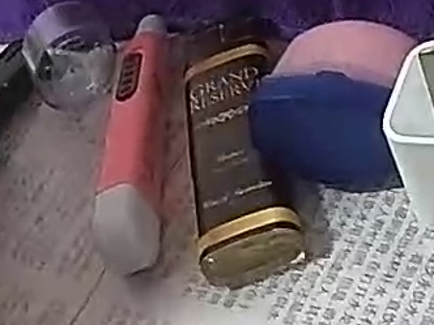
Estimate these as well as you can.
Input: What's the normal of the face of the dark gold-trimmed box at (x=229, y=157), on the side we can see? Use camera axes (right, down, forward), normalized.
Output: [-0.42, -0.62, -0.66]
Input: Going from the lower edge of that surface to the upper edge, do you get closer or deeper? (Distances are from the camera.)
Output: Deeper
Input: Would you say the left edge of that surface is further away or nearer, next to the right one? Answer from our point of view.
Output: Further away
